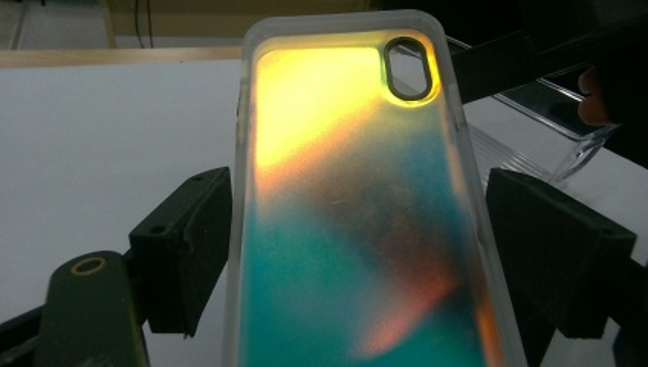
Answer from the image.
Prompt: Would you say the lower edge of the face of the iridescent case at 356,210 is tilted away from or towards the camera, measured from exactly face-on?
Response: towards the camera

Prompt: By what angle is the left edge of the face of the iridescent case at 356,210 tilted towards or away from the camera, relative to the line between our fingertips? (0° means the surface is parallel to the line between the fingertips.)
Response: away from the camera by 2°

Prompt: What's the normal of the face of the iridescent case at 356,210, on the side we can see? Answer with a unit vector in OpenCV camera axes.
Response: (-0.04, -0.37, -0.93)

